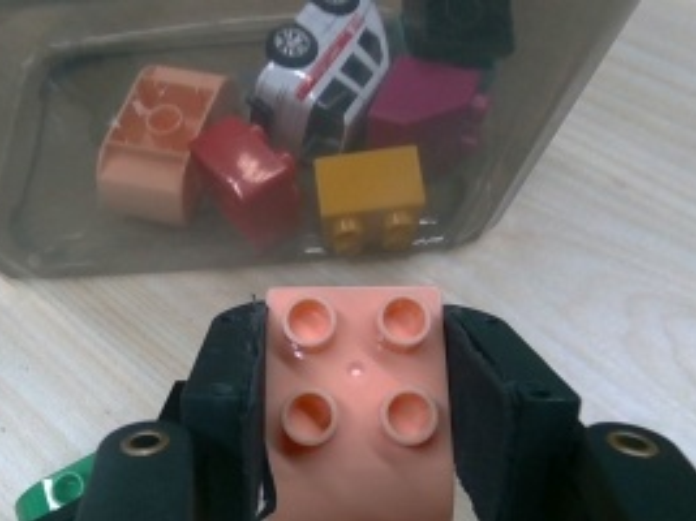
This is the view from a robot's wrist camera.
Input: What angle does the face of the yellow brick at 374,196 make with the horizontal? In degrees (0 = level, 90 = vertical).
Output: 87°.
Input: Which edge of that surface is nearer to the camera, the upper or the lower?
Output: The upper edge.
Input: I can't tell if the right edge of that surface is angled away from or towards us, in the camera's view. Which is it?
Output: Away from us.
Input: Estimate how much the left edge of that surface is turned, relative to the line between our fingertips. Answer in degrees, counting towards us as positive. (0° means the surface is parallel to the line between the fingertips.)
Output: 5
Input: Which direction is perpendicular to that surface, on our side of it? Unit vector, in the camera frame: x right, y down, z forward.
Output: x=0.12, y=0.89, z=-0.45
